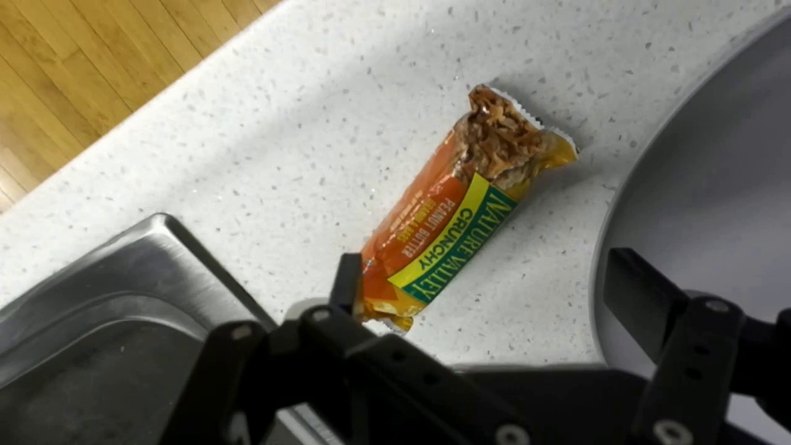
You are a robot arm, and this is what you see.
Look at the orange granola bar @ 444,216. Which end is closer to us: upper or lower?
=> the upper end
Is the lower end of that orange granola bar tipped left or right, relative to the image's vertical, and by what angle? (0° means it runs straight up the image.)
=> left by 37 degrees
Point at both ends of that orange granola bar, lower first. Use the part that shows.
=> 363,322 and 527,106
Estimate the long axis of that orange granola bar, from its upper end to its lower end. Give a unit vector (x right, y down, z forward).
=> [-0.54, 0.76, 0.37]
